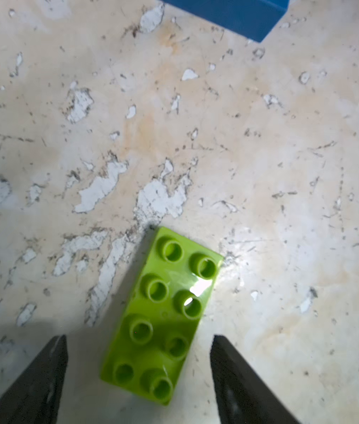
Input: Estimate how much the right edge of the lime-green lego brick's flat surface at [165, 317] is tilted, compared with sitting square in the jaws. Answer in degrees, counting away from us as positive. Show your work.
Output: Normal (right, down, forward): x=0.24, y=-0.13, z=-0.96
Line between the fingertips: x=0.99, y=0.00, z=0.15
Result: 5
